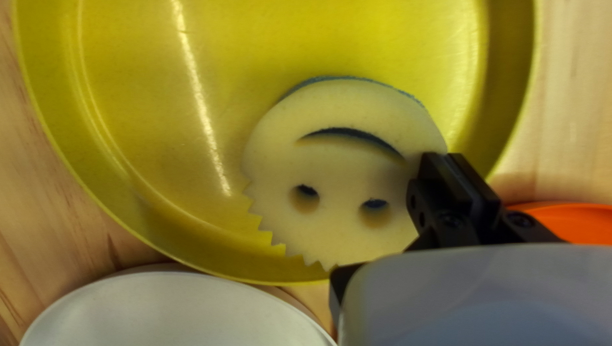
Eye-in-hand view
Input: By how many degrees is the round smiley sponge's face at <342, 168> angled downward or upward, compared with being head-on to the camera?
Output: 26 degrees down.
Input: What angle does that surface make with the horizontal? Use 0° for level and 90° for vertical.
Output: 9 degrees.
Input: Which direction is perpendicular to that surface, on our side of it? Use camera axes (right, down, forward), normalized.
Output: (-0.09, 0.44, -0.89)
